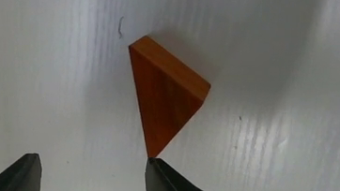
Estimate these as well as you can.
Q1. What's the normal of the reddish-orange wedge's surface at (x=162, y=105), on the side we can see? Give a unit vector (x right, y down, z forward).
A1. [-0.21, 0.27, -0.94]

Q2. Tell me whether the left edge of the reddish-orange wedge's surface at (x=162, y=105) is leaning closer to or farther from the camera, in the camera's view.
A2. Farther from the camera.

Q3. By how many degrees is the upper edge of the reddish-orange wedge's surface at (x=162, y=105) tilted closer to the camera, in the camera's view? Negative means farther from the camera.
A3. 18

